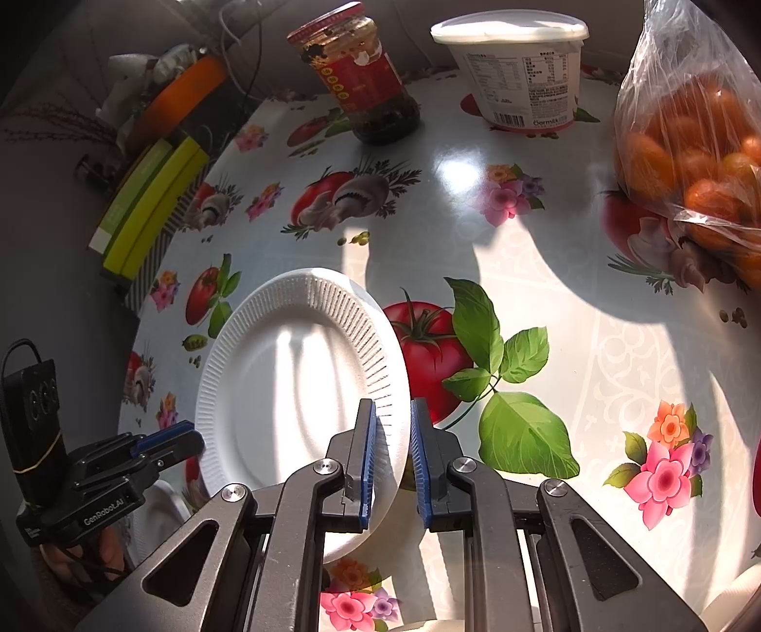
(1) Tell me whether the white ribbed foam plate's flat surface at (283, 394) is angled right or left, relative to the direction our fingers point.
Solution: left
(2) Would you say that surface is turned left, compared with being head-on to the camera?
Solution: yes
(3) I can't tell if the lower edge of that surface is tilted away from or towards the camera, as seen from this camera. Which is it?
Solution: towards the camera
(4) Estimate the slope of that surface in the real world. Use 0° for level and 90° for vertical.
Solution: 6 degrees
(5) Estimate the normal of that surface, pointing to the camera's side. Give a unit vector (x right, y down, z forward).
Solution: x=-0.49, y=-0.32, z=-0.81
